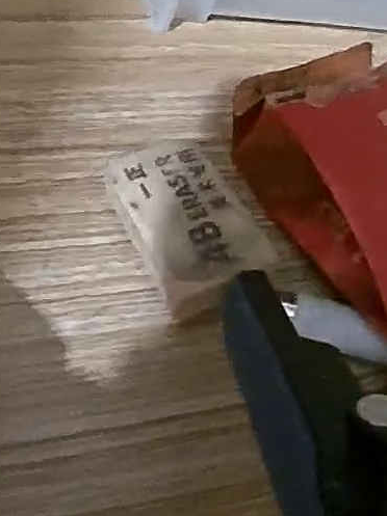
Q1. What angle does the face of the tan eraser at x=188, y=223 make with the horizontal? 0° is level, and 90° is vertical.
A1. 7 degrees

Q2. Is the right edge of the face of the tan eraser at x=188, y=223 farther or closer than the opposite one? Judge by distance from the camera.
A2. farther

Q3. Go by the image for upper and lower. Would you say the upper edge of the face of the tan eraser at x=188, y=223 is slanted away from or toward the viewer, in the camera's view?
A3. away from the viewer

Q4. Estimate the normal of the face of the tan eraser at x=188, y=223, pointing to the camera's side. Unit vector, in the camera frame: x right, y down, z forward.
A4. [0.20, -0.50, -0.84]

